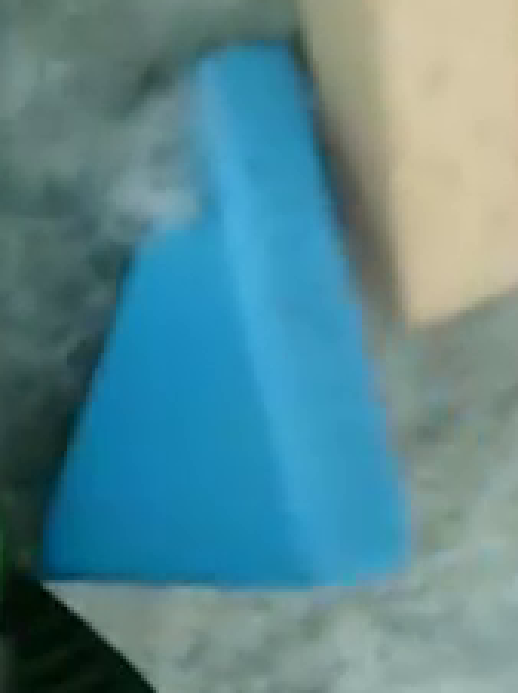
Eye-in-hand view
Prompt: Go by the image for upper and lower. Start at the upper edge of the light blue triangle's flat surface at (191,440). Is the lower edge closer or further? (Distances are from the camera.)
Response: further

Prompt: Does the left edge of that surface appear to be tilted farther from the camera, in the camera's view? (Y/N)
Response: Y

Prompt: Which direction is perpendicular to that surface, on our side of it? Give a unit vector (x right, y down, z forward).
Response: (-0.70, 0.24, -0.67)

